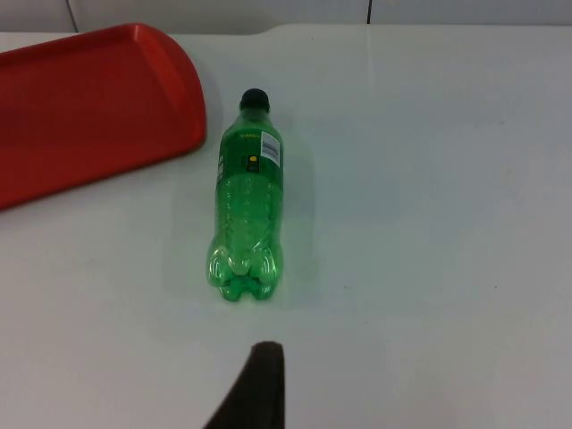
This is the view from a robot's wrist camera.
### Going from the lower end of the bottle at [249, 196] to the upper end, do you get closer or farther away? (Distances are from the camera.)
Farther away.

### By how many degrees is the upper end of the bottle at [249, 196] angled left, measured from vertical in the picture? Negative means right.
-3

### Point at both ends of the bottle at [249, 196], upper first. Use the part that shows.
[255, 88] and [243, 301]

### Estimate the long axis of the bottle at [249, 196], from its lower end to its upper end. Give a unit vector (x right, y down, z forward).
(0.01, -0.81, 0.58)

